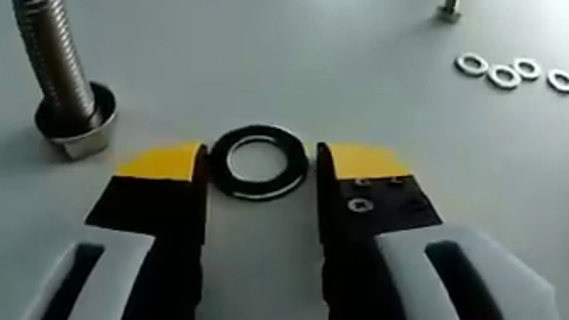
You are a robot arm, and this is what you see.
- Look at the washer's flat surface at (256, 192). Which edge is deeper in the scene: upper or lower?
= The upper edge
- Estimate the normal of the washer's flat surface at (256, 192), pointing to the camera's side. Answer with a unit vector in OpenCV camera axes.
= [0.02, -0.63, -0.78]
